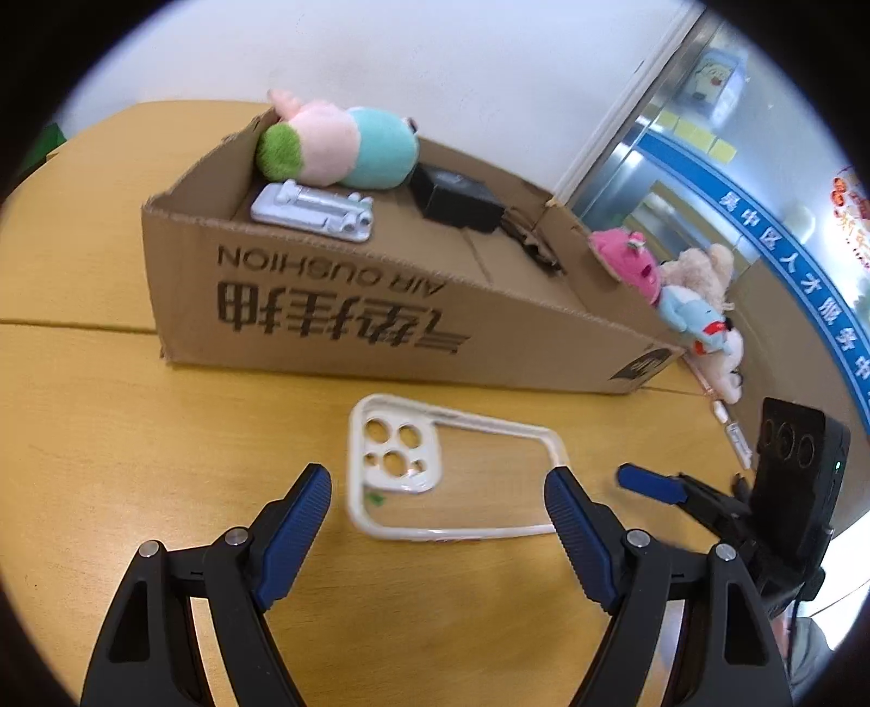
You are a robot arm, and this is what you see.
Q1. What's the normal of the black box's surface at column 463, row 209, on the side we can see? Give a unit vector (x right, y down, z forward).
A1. x=0.28, y=0.73, z=-0.62

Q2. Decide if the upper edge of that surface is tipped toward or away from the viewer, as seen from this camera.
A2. toward

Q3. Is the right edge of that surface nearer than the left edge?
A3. no

